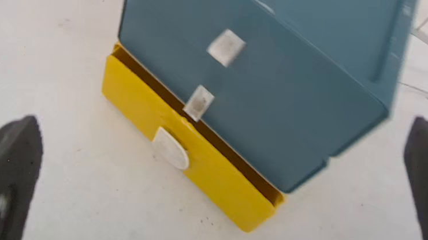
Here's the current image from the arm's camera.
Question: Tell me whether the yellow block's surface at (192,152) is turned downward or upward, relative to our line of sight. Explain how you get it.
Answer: Normal (right, down, forward): [-0.54, 0.69, -0.49]
Result: Down

